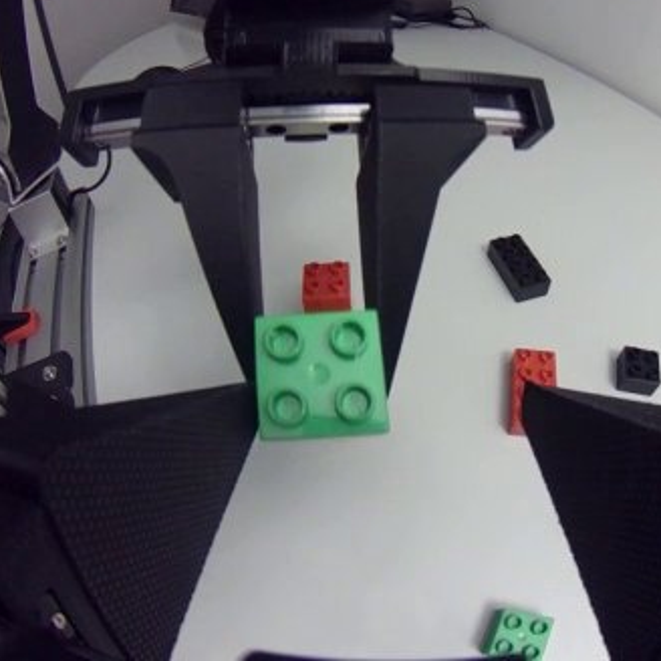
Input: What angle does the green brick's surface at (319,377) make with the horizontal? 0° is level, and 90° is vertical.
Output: 29 deg
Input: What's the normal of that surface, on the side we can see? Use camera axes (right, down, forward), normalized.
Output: (0.01, -0.17, -0.99)
